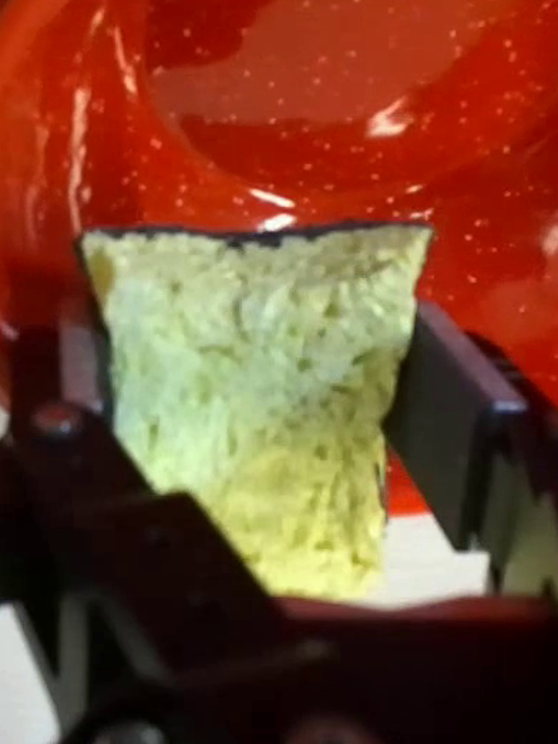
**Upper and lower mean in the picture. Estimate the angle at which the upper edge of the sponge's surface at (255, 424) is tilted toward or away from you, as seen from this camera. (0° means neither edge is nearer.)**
18 degrees toward

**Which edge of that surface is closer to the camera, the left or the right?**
left

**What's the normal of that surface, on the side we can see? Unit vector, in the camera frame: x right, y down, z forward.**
(0.28, 0.26, -0.92)

